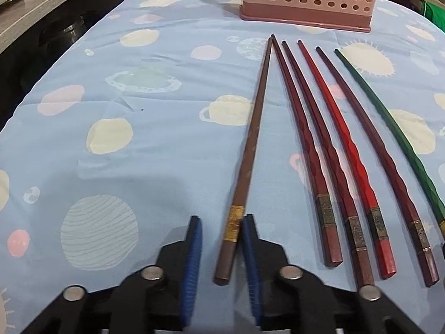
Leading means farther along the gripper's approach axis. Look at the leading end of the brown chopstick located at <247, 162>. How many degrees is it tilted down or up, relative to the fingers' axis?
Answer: 35 deg up.
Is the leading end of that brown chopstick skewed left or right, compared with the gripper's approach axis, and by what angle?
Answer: 15 deg right.
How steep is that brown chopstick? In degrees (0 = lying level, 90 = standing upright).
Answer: 1 deg.
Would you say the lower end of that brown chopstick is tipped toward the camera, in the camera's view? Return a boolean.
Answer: True
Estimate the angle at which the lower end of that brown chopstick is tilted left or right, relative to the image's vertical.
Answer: 11 deg left.
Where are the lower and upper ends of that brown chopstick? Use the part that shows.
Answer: <220, 285> and <269, 38>
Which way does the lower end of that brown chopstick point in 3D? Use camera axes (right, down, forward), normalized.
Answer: x=-0.21, y=0.77, z=-0.60
